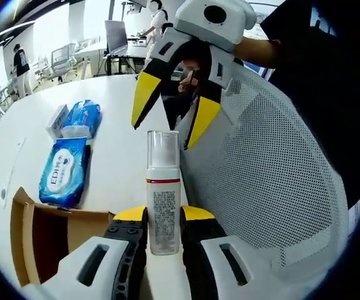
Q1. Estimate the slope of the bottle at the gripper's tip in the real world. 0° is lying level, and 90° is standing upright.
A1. 33 degrees

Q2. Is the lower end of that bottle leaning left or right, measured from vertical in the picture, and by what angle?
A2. 0 degrees

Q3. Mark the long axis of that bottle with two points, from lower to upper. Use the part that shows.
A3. [163, 254] and [163, 130]

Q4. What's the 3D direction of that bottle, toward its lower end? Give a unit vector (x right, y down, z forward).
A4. x=0.01, y=1.00, z=-0.08

